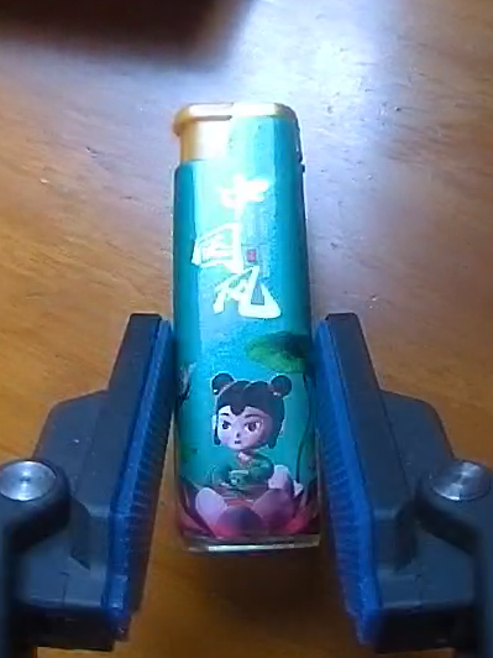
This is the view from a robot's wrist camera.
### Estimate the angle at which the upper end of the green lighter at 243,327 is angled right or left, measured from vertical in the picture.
1° left

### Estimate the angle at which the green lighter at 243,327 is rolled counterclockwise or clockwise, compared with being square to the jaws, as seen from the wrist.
2° counterclockwise

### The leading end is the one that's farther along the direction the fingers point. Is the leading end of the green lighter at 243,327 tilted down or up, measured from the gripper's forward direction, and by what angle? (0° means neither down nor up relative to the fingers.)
48° up

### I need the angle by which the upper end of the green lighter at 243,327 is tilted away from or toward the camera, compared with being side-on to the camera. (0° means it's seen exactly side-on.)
14° away

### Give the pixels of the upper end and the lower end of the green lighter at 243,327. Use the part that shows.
238,103 and 248,549

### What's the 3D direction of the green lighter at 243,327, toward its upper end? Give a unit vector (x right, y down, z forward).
x=-0.02, y=-0.98, z=0.22

